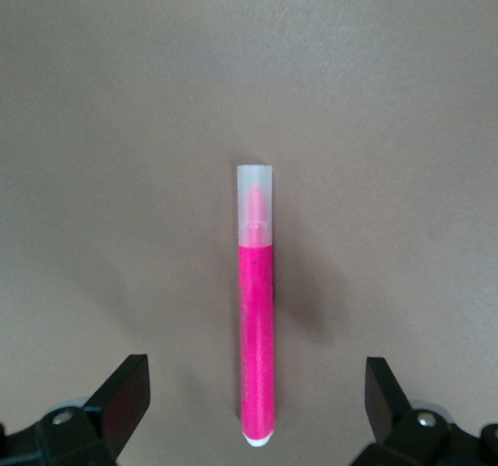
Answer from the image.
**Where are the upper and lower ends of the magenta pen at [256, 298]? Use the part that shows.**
[254, 165] and [259, 446]

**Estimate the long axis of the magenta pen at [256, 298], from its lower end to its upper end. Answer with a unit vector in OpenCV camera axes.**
[-0.02, -0.99, -0.11]

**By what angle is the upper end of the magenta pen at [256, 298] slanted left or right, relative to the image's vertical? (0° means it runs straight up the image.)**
1 degree left

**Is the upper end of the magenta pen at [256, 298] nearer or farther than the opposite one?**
Nearer

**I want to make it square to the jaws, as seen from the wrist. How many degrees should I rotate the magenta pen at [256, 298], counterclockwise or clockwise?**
0 degrees

